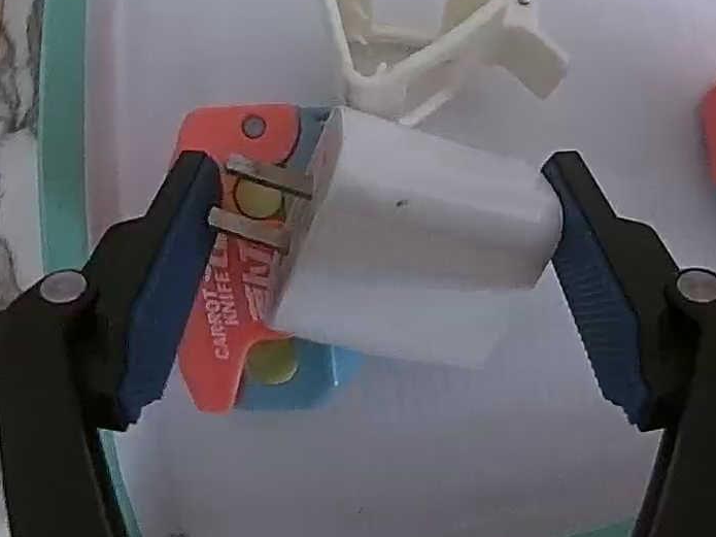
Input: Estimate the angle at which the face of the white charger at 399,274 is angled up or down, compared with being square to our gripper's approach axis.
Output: 0 degrees
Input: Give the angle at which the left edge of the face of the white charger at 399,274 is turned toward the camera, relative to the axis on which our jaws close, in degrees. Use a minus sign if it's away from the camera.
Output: 1
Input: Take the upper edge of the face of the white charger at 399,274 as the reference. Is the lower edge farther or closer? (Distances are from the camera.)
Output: farther
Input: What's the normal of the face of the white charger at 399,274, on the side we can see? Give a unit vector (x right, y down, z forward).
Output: (0.00, 0.63, -0.78)
